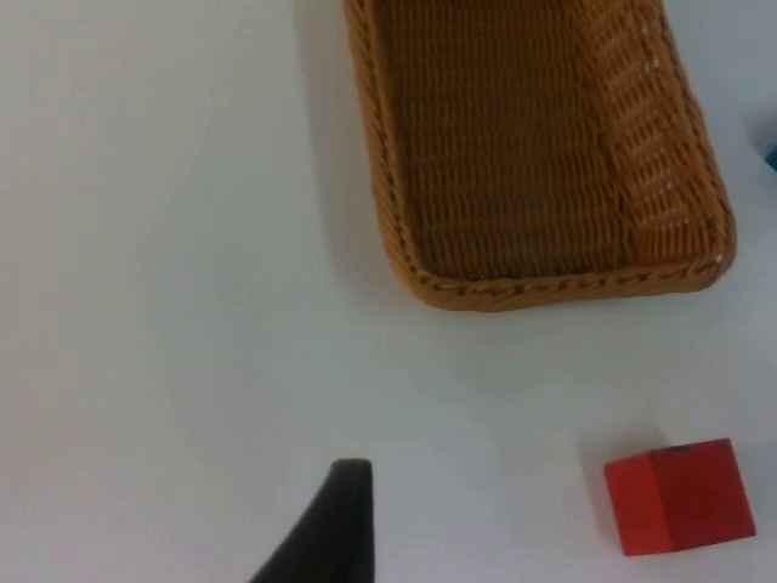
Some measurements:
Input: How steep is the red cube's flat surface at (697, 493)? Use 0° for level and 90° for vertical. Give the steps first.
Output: Normal (right, down, forward): x=0.14, y=-0.39, z=-0.91
Up: x=0.18, y=-0.37, z=-0.91
Result: 2°
